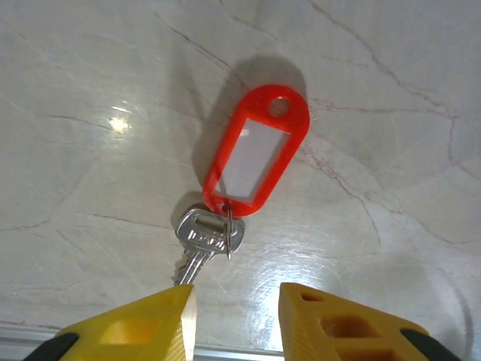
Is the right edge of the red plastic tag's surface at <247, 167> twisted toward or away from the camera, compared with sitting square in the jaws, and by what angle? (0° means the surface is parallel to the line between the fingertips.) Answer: 2° away
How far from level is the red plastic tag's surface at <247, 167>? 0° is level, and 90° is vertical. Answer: 1°
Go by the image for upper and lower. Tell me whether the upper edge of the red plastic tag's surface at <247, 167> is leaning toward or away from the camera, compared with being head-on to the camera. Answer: Toward
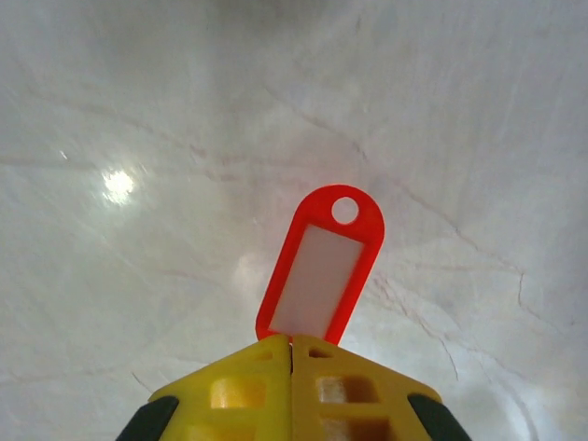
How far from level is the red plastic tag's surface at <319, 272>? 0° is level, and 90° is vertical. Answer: 15°
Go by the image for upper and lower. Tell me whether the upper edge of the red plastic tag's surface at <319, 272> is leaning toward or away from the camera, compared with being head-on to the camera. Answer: Toward
